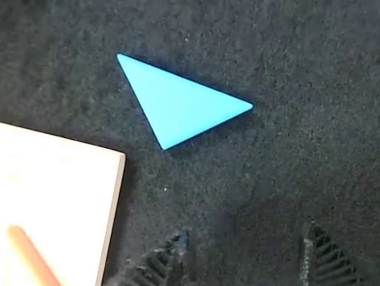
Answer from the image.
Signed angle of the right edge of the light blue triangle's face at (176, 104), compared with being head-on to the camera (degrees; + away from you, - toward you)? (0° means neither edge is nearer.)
-6
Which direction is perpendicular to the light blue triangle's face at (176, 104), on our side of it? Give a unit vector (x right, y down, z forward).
[-0.06, 0.04, -1.00]
